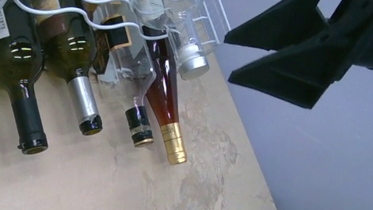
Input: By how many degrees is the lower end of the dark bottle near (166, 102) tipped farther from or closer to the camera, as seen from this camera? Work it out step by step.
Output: Ends: lower (173, 164); upper (159, 37)
Axis, upper to lower (right, down, forward): [0.14, 0.98, -0.17]
Result: Closer to the camera by 11 deg.
